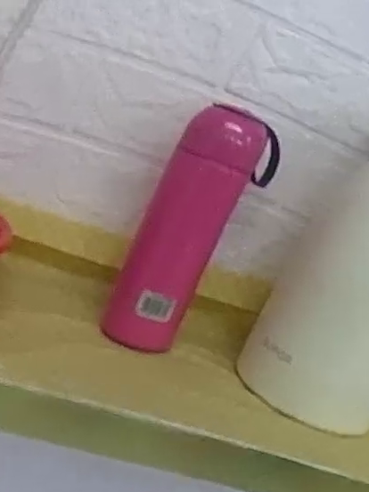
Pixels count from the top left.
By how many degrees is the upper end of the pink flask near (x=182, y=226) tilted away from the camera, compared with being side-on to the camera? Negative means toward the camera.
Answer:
-7
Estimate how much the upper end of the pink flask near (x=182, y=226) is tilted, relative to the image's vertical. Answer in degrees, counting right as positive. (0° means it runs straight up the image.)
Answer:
26
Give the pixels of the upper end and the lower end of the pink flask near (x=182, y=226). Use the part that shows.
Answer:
(x=243, y=110) and (x=129, y=347)
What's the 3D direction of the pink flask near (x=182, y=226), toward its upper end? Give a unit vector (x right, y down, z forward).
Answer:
(0.39, -0.91, -0.15)
